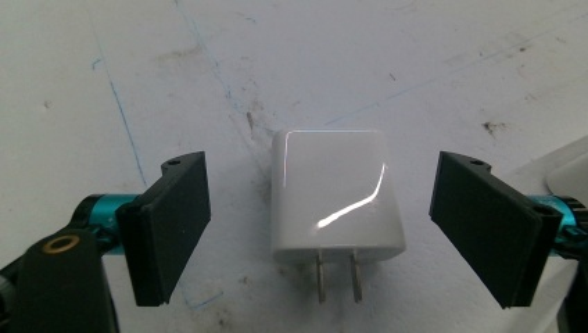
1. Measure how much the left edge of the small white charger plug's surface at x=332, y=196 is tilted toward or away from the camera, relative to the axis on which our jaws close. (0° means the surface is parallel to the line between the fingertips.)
toward by 1°
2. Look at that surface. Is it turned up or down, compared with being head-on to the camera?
up
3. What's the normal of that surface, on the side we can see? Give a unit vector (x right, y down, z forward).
(0.02, -0.46, -0.89)
